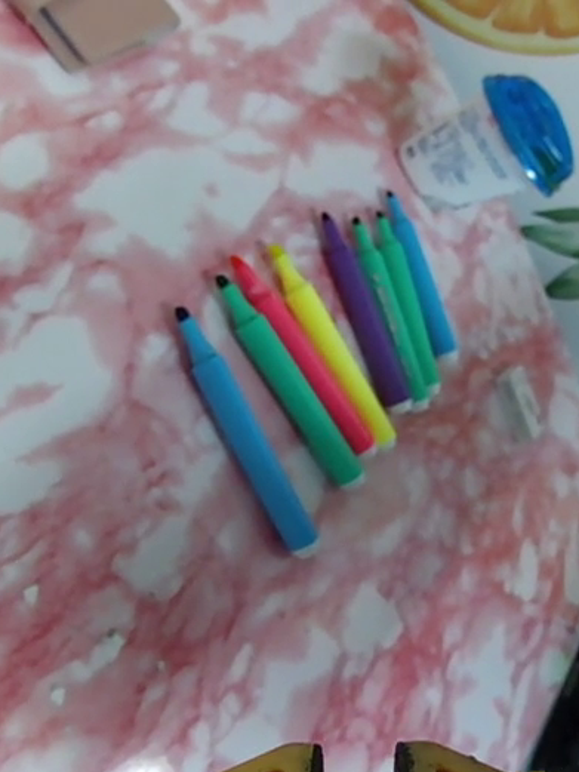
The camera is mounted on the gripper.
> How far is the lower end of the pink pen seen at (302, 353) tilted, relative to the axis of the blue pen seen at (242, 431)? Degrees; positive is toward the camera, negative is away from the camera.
-8
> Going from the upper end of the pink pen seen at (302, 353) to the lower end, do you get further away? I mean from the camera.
yep
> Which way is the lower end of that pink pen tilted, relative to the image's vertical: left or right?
right
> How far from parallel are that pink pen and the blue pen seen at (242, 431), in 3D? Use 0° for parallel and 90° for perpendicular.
12 deg
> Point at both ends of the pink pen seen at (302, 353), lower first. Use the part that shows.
(371, 452) and (234, 255)
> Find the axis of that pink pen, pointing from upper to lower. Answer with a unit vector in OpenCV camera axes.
(0.56, 0.78, 0.26)
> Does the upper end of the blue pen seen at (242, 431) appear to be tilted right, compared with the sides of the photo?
nope
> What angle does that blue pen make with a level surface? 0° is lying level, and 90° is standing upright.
1 deg
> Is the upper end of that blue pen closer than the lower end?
yep
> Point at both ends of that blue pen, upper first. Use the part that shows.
(178, 308) and (309, 554)
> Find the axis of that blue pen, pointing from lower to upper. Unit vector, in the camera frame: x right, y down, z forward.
(-0.45, -0.88, -0.12)
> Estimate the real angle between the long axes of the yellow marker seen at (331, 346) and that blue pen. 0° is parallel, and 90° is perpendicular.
5 deg
